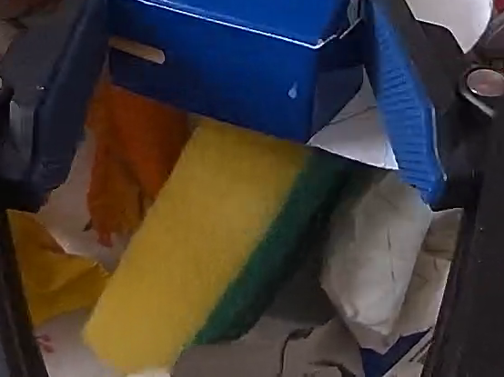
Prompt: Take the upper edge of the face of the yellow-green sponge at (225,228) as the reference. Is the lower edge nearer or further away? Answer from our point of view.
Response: Further away.

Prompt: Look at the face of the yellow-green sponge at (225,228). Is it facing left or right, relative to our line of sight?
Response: Left.

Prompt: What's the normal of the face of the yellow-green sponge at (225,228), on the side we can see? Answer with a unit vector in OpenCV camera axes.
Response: (-0.22, 0.21, -0.95)

